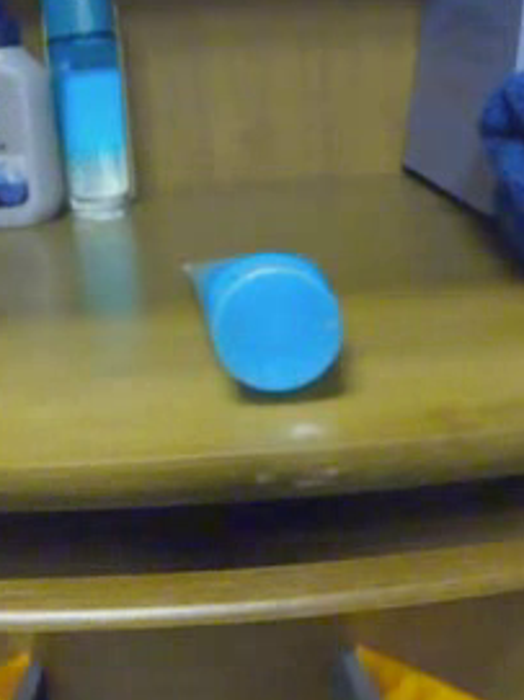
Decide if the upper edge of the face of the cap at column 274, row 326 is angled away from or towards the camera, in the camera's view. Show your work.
Normal (right, down, forward): [0.06, 0.22, -0.97]
Result: towards the camera

